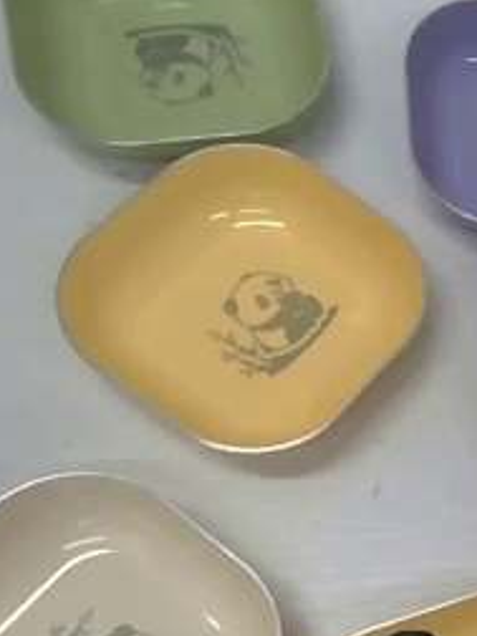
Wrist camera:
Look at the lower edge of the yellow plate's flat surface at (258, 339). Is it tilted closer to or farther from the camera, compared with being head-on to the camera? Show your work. Normal (right, down, forward): [-0.20, -0.45, -0.87]
Result: closer to the camera
